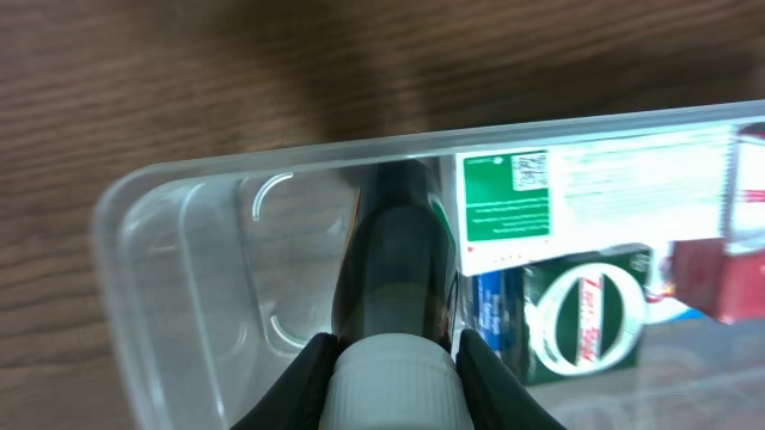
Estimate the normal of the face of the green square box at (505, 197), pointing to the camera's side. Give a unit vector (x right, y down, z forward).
(0.09, 0.25, -0.96)

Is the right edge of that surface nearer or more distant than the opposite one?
more distant

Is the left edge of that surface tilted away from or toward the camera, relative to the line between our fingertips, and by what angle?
toward the camera by 6 degrees

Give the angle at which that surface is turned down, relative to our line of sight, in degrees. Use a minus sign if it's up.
13

